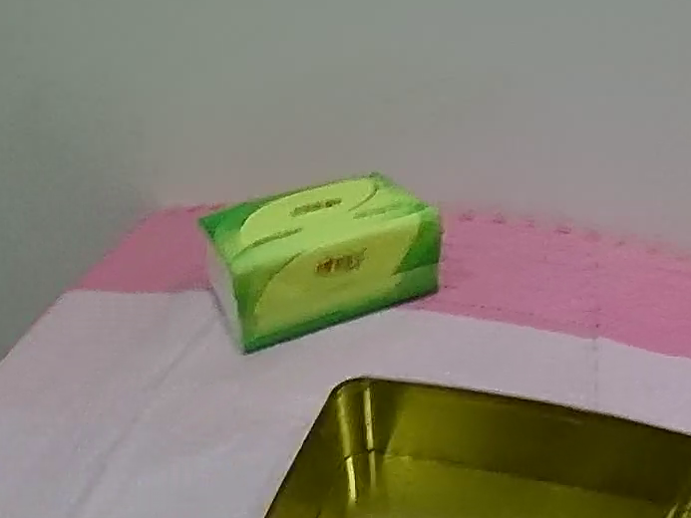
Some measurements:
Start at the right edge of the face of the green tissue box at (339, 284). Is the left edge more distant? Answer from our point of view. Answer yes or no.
no

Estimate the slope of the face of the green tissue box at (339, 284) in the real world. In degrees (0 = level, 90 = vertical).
88°

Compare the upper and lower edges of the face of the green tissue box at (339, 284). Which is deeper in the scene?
lower

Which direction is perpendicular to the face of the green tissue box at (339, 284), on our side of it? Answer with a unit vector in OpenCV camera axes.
x=0.38, y=0.39, z=-0.84

